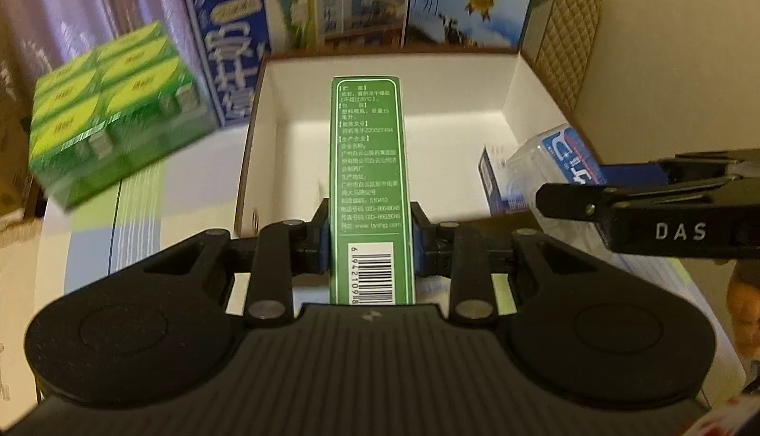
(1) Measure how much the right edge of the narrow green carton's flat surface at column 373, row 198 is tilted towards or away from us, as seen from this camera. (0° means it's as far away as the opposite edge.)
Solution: Away by 1 deg
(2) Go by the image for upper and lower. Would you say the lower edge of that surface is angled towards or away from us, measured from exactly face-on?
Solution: Towards
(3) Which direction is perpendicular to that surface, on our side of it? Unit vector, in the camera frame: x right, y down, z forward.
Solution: [0.04, -0.21, -0.98]
